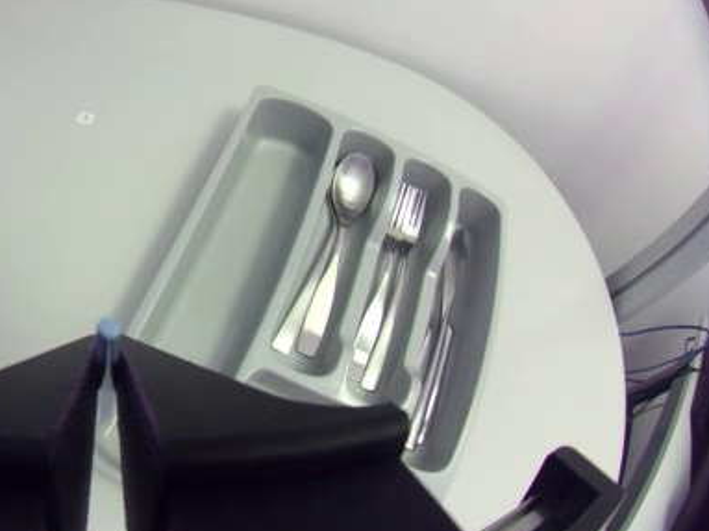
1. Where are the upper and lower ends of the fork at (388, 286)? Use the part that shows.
(411, 184) and (354, 386)
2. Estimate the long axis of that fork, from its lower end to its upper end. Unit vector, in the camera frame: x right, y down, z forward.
[0.28, -0.84, 0.46]
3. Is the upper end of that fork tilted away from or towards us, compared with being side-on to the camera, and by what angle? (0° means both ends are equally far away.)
away by 27°
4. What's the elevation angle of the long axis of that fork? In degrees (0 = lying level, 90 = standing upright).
4°
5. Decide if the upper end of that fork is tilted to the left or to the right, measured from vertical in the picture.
right
